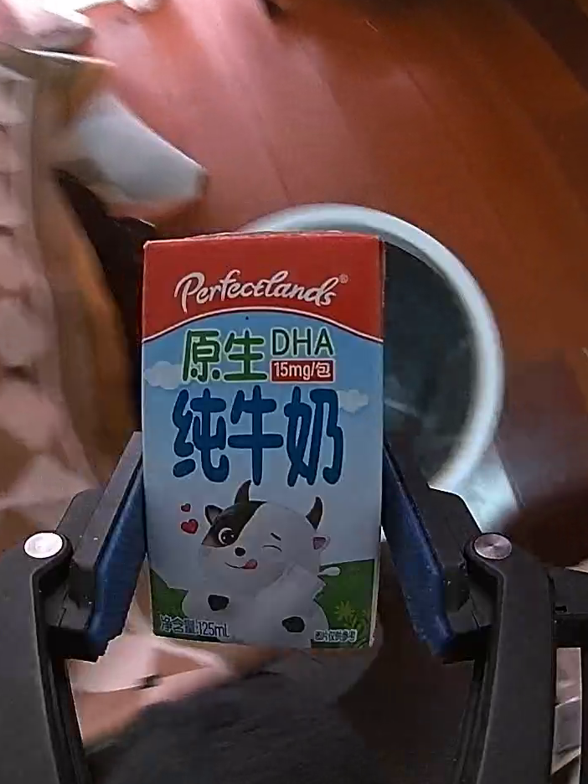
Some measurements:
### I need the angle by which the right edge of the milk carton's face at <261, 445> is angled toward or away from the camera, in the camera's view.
Toward the camera by 8 degrees

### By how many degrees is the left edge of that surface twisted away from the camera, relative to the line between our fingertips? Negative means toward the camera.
7

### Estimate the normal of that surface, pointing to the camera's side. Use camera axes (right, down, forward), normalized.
x=-0.07, y=0.04, z=-1.00

